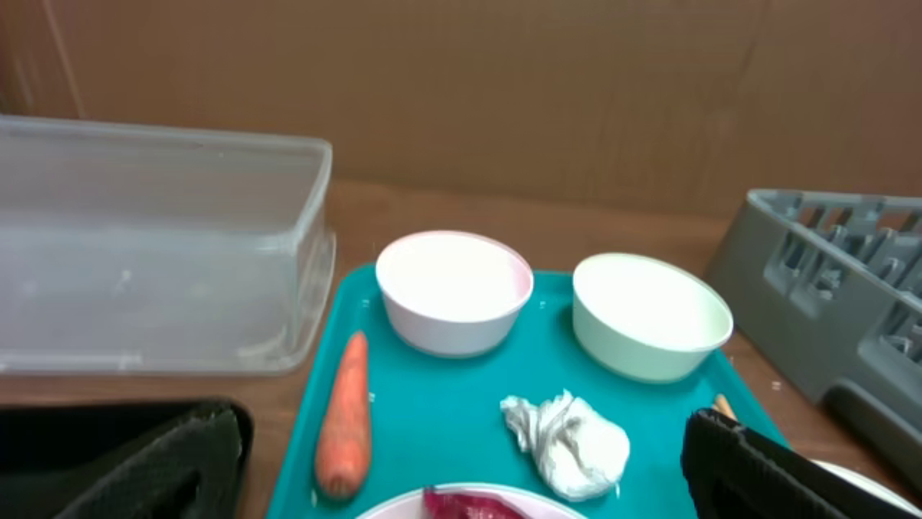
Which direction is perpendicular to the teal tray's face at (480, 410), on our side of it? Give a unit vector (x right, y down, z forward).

[0.12, -0.85, -0.52]

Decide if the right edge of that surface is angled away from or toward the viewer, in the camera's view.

away from the viewer

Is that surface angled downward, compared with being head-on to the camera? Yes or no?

no

